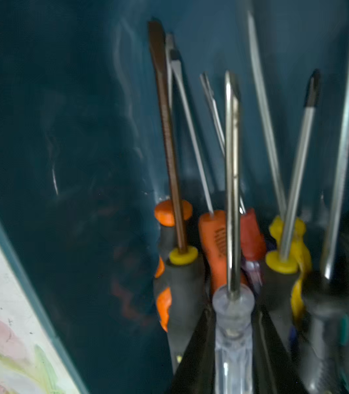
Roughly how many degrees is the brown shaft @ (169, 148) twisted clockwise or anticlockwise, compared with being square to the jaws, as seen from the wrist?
5 degrees anticlockwise.
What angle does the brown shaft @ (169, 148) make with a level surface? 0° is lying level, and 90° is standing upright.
10 degrees.
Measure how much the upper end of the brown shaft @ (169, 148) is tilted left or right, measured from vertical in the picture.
7 degrees left.
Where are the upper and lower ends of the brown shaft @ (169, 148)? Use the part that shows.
(153, 21) and (183, 253)
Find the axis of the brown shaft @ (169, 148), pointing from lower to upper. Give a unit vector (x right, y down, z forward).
(-0.13, -0.97, -0.22)
